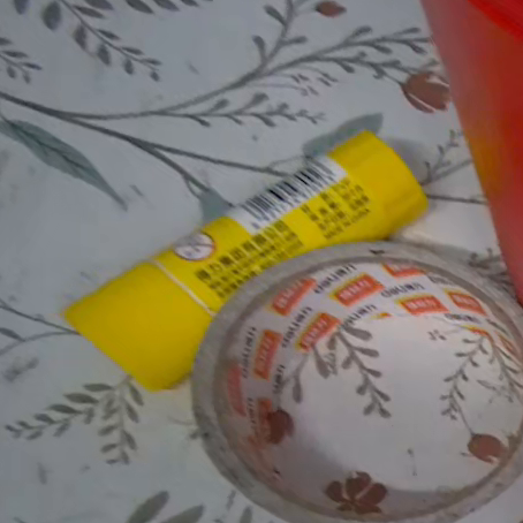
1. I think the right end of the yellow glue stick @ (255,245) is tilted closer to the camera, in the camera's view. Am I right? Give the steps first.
Ends: right (401,158); left (90,343)
Axis, left to right (right, down, forward): x=0.78, y=-0.61, z=0.16
Result: Nope
